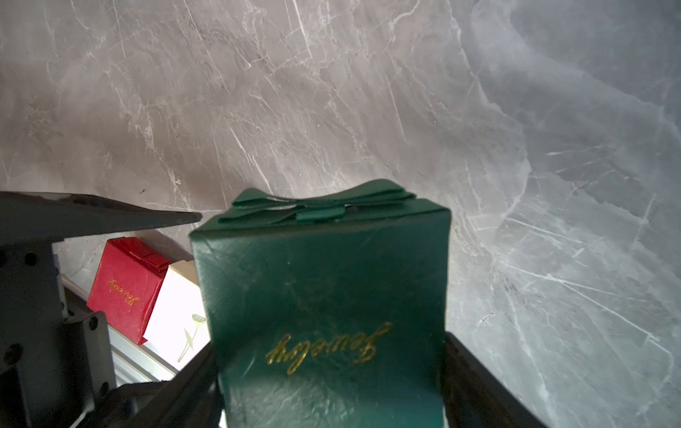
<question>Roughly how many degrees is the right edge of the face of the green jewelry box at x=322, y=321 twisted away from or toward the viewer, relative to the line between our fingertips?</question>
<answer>away by 4 degrees</answer>
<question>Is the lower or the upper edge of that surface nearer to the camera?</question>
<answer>upper</answer>
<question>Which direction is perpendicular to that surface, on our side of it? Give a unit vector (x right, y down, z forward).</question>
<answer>(0.09, 0.19, -0.98)</answer>
